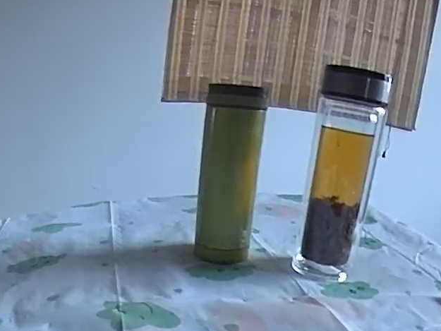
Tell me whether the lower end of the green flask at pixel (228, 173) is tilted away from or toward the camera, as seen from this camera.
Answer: Away
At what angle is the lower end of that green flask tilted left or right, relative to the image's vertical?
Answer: Left by 5°
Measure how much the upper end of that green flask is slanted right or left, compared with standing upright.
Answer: Left by 1°
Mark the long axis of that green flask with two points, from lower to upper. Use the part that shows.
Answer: (221, 263) and (237, 84)
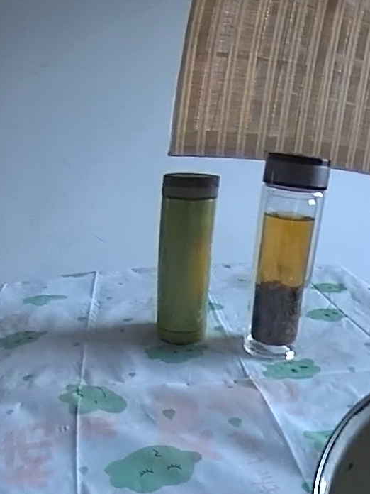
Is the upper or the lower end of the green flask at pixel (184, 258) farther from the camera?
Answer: Lower
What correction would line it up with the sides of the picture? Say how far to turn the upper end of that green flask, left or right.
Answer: Turn it left by 5°
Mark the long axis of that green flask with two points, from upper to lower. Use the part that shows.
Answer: (194, 173) and (178, 344)
